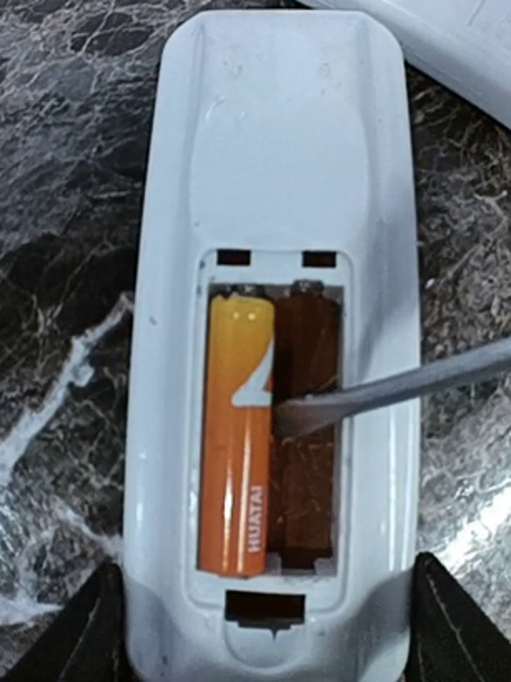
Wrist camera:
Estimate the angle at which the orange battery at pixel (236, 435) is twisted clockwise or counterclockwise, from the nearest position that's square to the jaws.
3° clockwise

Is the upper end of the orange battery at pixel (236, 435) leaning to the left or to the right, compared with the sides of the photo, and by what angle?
2° to the right

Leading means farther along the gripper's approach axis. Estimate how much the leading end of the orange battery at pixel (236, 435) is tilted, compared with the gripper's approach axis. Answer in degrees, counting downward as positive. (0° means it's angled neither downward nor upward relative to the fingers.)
-54

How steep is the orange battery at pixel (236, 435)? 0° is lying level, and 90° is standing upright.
3°

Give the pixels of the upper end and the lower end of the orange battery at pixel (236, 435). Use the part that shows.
(240, 295) and (231, 575)

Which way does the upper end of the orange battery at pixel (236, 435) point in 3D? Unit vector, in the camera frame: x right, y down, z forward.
x=0.03, y=-0.99, z=0.11

